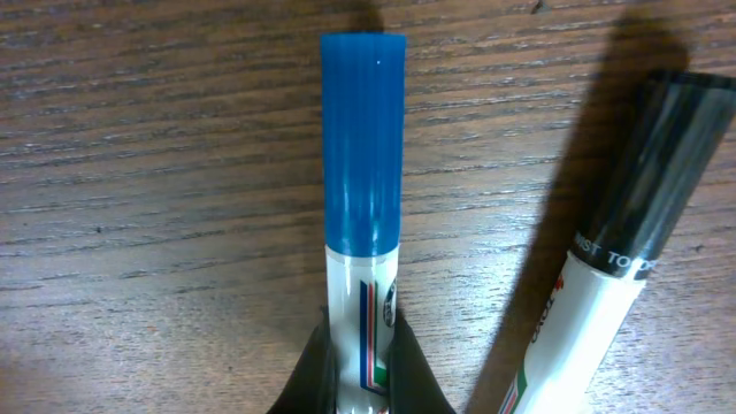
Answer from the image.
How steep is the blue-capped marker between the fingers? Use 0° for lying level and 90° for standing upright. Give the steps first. Ends: upper (366, 33); lower (361, 413)
Axis, lower to upper (right, down, forward): [0.02, -0.95, -0.33]
Up: [0.02, 0.40, -0.92]
Result: 5°
